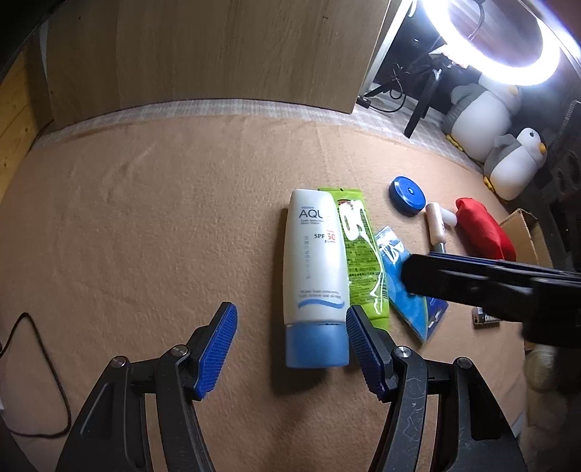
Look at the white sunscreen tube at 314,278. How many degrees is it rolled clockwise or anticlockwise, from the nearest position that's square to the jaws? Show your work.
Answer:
Ends: upper 309,188; lower 317,368
Axis, lower to upper (right, down, forward): [0.00, -0.86, 0.51]
Fingers: [0.00, -0.21, 0.98]
Result: 0 degrees
